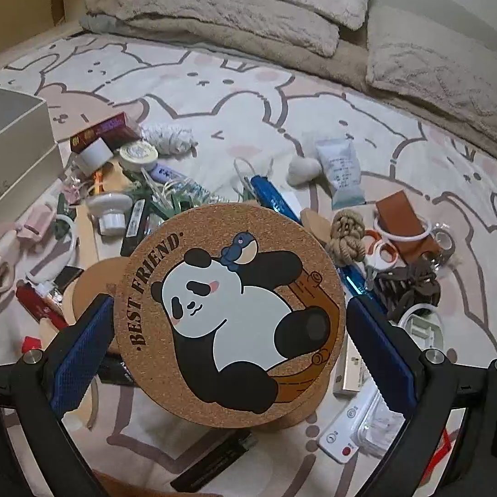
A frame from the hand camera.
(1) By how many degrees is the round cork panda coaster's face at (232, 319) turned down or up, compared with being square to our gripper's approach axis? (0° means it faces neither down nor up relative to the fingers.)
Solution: 31 degrees up
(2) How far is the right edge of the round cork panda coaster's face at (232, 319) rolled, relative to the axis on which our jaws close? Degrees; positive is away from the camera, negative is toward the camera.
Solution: 3
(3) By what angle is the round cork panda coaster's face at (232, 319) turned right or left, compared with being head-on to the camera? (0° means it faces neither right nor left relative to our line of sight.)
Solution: 3 degrees right
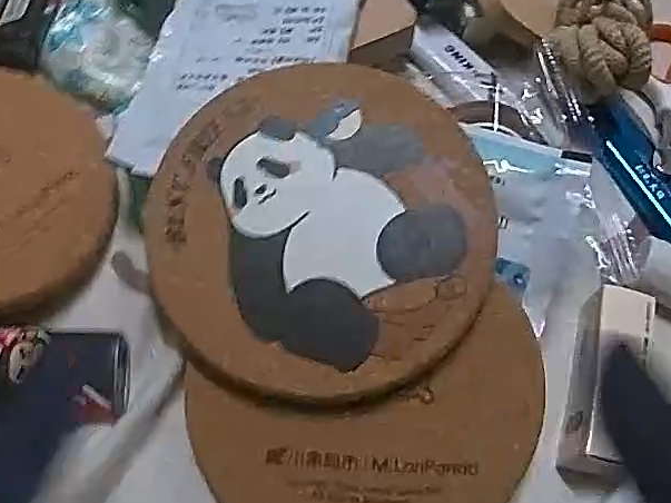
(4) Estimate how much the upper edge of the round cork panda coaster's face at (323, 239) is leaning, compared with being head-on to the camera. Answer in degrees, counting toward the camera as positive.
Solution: -16
